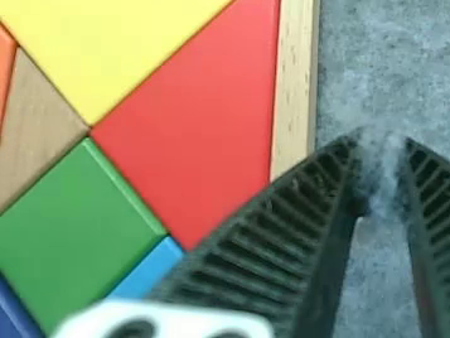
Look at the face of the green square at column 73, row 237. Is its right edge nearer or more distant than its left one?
Nearer.
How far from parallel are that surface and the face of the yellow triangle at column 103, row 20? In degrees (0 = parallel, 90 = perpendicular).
1 deg.
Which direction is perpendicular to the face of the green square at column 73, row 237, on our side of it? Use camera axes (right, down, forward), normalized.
[-0.35, -0.11, -0.93]
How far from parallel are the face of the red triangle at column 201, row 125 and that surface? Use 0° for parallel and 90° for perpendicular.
1 deg.
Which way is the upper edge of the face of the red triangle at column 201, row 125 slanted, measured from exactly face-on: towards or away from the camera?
Away.
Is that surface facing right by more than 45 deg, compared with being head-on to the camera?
Nope.
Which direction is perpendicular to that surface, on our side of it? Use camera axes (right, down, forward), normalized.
[-0.33, -0.11, -0.94]
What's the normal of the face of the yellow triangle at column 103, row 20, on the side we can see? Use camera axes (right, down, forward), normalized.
[-0.34, -0.13, -0.93]
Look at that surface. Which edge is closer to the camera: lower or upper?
Lower.
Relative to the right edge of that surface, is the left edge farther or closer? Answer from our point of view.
Farther.
